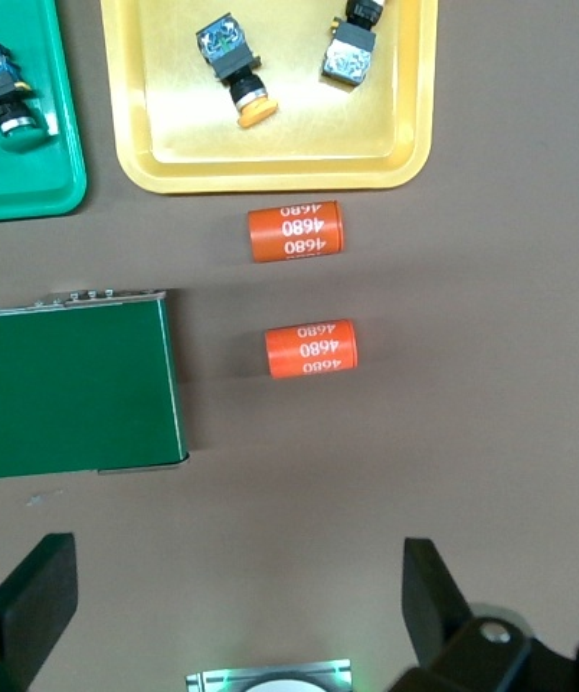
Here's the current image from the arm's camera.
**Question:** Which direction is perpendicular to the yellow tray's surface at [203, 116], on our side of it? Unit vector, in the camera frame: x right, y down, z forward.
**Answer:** (0.04, 0.29, -0.96)

